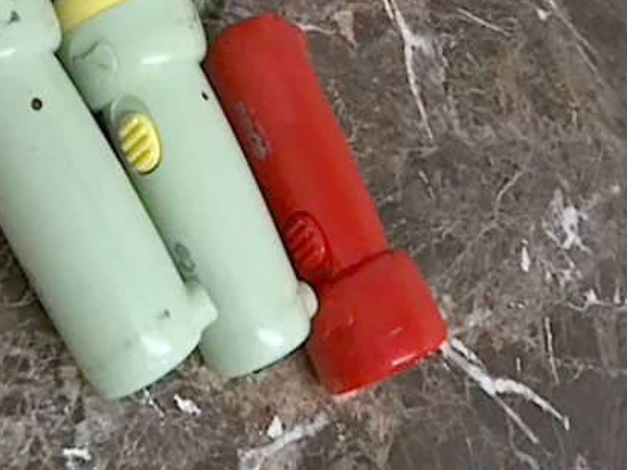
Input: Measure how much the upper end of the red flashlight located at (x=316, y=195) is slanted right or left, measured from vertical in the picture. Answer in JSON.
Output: {"direction": "left", "degrees": 24}
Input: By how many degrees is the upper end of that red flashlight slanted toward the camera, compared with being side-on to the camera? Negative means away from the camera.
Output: -7
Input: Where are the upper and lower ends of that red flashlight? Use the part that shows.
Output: (x=239, y=22) and (x=396, y=372)
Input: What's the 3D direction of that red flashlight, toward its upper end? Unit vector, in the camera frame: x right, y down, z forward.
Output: (-0.43, -0.90, 0.08)
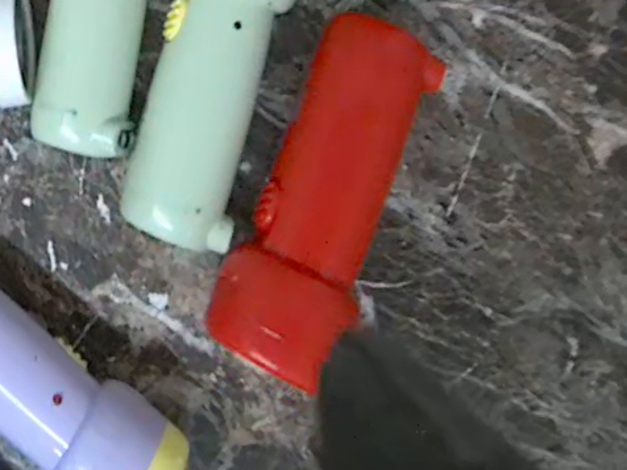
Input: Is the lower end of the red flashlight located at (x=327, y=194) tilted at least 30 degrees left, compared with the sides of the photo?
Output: no
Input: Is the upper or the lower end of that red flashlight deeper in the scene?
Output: the upper end
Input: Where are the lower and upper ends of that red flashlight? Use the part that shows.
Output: (x=265, y=372) and (x=387, y=23)
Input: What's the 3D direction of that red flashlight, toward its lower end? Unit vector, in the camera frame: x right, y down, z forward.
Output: (-0.39, 0.92, -0.10)
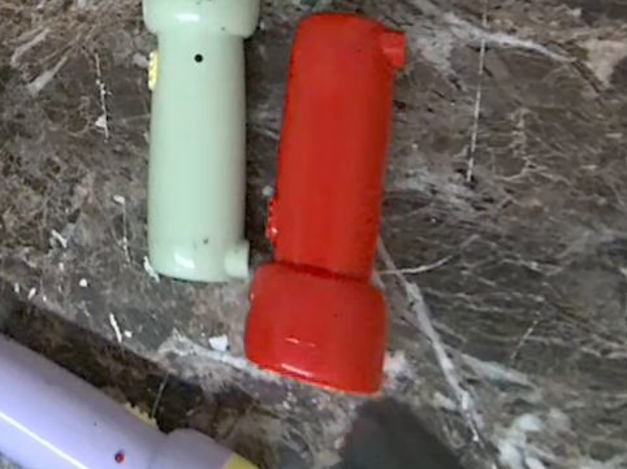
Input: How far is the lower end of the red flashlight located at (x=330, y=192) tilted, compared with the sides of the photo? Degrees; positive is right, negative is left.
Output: -6
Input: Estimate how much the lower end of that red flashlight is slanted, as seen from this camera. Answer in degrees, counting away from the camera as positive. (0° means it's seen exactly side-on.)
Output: -7
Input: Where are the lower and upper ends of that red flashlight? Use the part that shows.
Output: (x=311, y=383) and (x=347, y=14)
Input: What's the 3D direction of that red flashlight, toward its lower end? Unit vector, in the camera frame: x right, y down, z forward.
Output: (-0.15, 0.99, -0.08)
